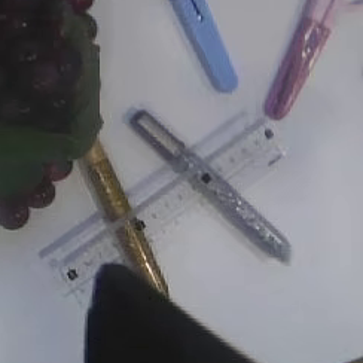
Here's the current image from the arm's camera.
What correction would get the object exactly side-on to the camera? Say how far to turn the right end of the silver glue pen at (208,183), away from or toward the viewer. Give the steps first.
Ends: right (289,259); left (135,114)
Axis, left to right (right, down, forward): (0.64, 0.65, 0.40)
Result: Turn it toward the viewer by 25°.
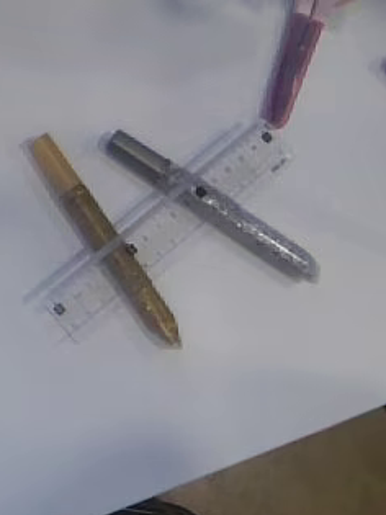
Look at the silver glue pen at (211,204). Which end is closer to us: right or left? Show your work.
Ends: left (110,138); right (318,275)
Axis, right to left (right, down, forward): (-0.79, -0.58, -0.22)
Result: The left end.
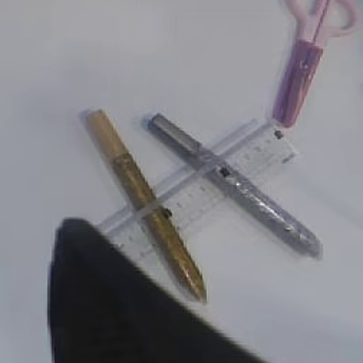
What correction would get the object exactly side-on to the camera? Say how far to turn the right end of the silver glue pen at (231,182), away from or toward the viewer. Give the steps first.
Ends: right (320,256); left (152,117)
Axis, left to right (right, down, forward): (0.73, 0.65, 0.21)
Result: Turn it toward the viewer by 15°.
